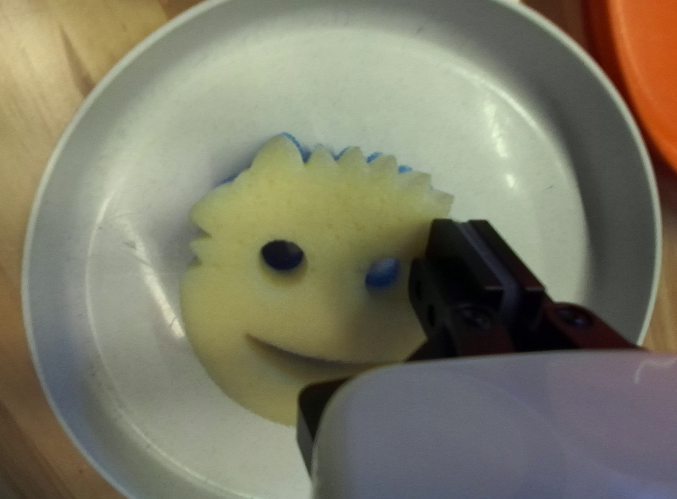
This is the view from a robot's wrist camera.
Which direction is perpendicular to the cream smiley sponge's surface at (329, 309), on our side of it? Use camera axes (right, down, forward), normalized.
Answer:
(0.09, 0.30, -0.95)
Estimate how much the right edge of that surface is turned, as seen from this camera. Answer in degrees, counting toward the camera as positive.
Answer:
-4
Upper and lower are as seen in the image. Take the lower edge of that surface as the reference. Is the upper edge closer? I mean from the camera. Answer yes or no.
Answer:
Yes
